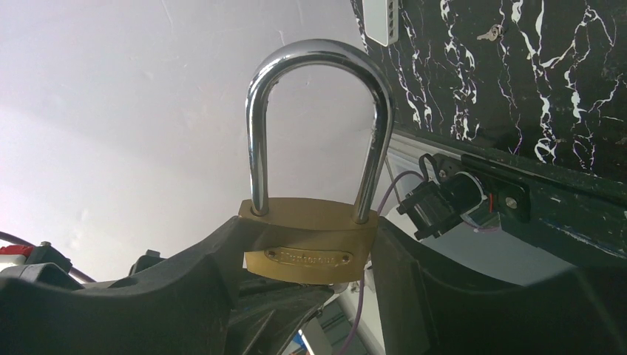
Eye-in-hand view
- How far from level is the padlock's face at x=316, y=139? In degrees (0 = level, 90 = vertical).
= 90°.
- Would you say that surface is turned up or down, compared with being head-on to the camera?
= Down.
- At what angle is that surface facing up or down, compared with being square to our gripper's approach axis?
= Up by 30°.
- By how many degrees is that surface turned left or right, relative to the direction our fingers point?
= Right by 22°.
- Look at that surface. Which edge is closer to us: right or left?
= Left.
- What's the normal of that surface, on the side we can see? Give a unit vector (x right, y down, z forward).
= [0.35, 0.32, -0.88]
